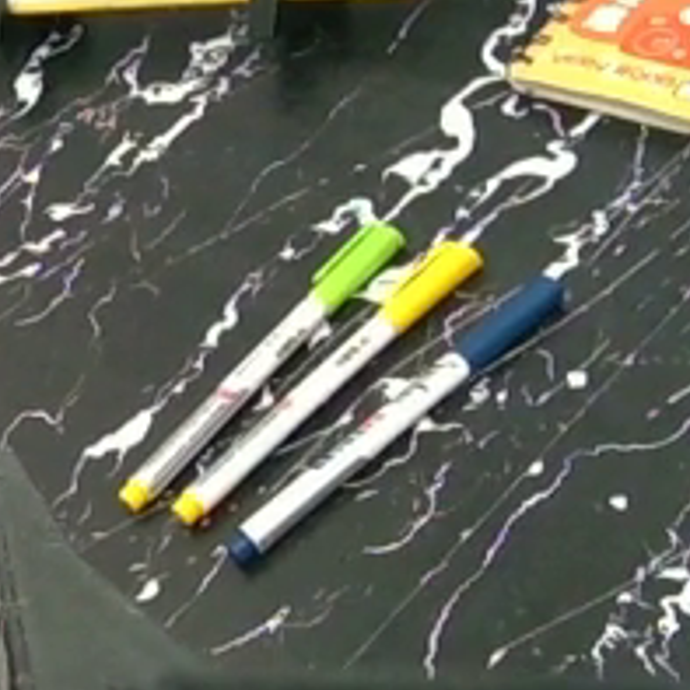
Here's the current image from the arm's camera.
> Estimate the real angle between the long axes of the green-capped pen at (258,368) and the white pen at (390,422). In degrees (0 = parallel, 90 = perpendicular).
9 degrees
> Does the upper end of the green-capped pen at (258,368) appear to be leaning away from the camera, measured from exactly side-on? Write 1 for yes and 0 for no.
1
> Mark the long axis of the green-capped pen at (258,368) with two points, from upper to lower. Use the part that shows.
(391,227) and (127,506)
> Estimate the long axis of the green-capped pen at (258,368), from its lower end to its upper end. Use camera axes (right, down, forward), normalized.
[0.62, -0.69, 0.38]
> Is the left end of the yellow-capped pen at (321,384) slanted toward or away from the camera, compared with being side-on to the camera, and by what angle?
toward by 18 degrees
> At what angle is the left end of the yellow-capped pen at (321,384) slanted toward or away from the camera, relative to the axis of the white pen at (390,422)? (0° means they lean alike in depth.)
toward by 2 degrees
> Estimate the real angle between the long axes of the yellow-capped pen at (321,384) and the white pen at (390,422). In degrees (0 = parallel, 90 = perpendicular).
5 degrees
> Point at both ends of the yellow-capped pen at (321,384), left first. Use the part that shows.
(178,517) and (469,245)
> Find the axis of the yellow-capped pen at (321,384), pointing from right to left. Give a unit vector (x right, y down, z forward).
[-0.68, 0.65, -0.33]
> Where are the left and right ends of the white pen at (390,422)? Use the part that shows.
(228,554) and (561,284)
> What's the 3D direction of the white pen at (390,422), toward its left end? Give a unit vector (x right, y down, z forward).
[-0.74, 0.61, -0.30]
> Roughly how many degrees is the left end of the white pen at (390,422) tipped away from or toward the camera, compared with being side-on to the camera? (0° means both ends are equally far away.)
toward by 17 degrees
